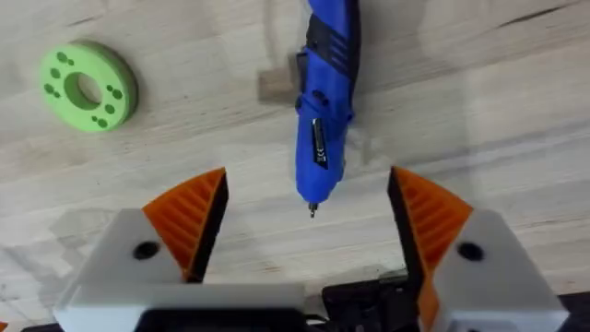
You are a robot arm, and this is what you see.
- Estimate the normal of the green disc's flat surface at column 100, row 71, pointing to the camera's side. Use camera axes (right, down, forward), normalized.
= (-0.08, 0.46, -0.89)
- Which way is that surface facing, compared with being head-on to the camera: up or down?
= down
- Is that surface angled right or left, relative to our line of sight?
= left
